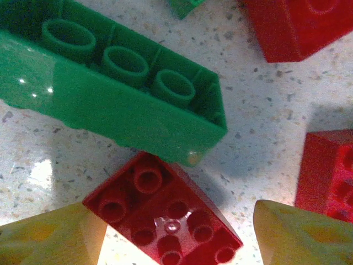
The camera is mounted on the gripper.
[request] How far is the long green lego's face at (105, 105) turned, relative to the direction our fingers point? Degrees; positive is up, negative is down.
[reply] -12
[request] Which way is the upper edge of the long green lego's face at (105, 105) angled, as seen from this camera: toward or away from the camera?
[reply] Toward
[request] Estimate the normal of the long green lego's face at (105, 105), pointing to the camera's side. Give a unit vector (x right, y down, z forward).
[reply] [0.03, 0.63, -0.78]
